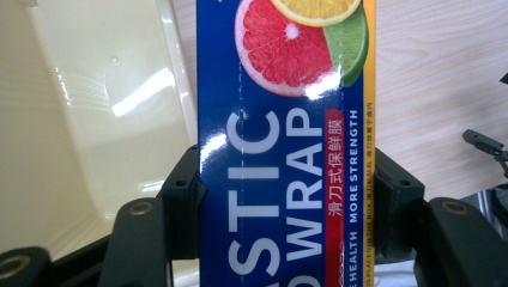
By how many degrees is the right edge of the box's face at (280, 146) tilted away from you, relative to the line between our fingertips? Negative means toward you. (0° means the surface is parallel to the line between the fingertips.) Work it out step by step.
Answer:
Normal (right, down, forward): [0.03, 0.02, -1.00]
Line between the fingertips: [1.00, 0.00, 0.00]
Result: 2
